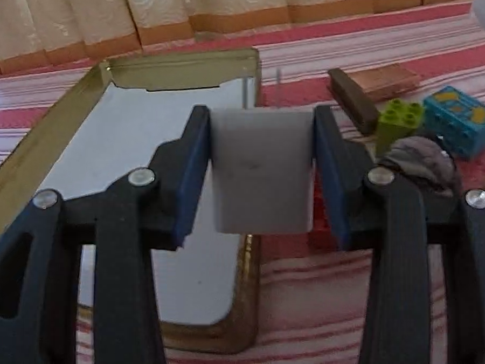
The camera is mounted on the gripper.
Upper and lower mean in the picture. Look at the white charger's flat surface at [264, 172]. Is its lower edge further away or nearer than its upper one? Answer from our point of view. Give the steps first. Normal (right, down, forward): x=-0.07, y=0.40, z=-0.91
Result: Further away.
